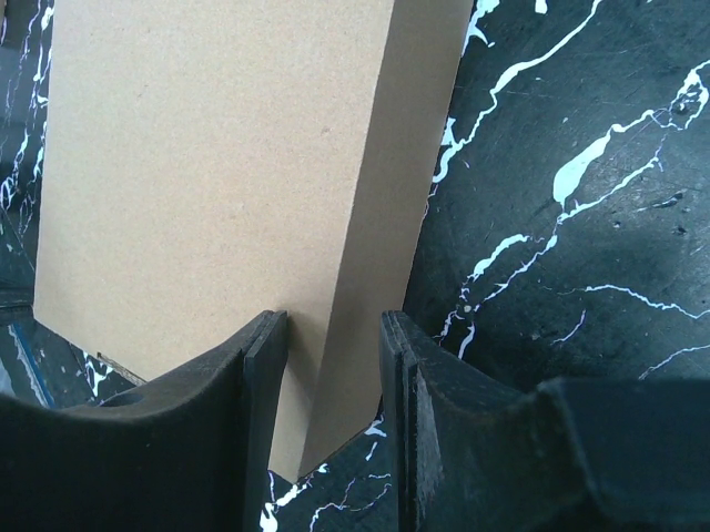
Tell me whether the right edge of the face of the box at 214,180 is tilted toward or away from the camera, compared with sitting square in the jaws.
Toward the camera.
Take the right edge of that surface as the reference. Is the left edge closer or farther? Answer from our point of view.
Farther.
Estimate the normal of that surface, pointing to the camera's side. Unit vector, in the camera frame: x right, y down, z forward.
[-0.49, 0.06, -0.87]
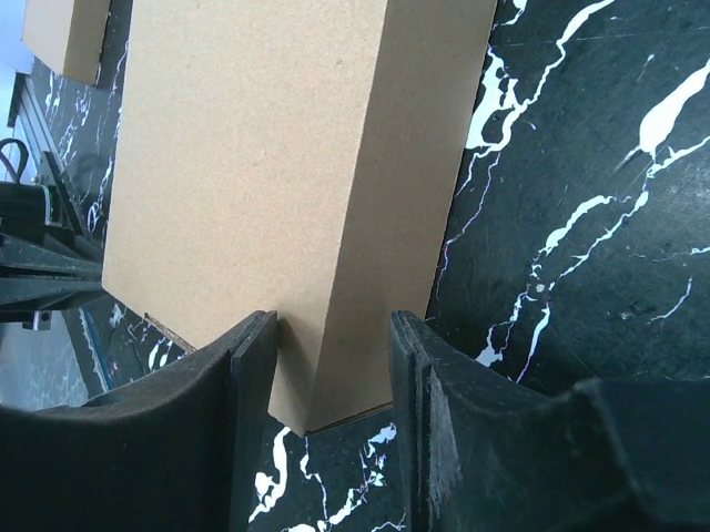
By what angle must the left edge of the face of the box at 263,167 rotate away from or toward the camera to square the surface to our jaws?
Turn it 41° toward the camera.
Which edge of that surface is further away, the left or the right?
The left edge.
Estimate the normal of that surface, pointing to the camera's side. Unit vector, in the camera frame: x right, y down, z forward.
[-0.64, -0.02, -0.77]
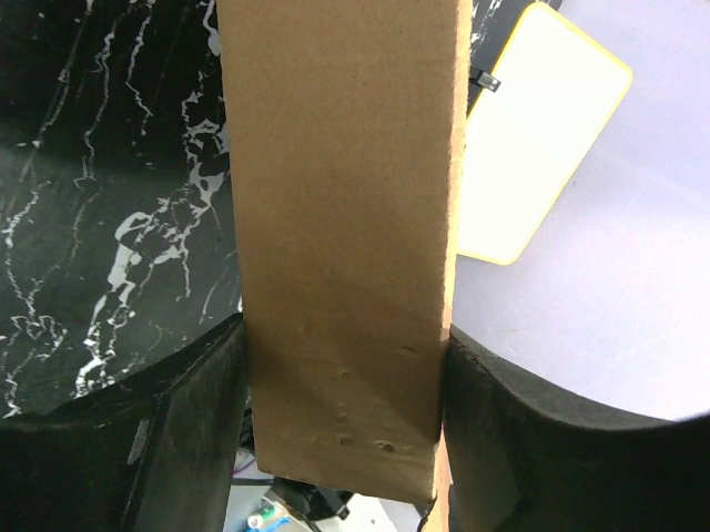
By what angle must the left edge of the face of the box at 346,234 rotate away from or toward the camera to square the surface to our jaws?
Turn it 14° toward the camera.
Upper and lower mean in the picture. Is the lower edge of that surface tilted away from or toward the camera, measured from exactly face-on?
Away from the camera.
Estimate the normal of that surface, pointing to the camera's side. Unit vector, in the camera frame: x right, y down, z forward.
[-0.24, 0.30, -0.92]
